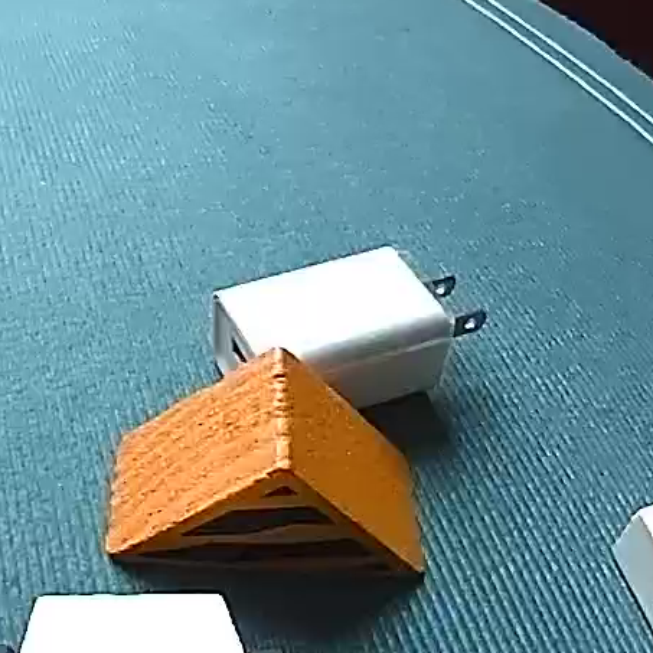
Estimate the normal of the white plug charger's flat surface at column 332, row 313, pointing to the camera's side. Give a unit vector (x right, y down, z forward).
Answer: [0.08, -0.73, -0.68]
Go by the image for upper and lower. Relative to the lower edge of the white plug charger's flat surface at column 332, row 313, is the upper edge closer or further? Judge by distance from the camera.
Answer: further
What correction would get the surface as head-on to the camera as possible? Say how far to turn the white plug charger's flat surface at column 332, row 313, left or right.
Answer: turn it left by 7 deg
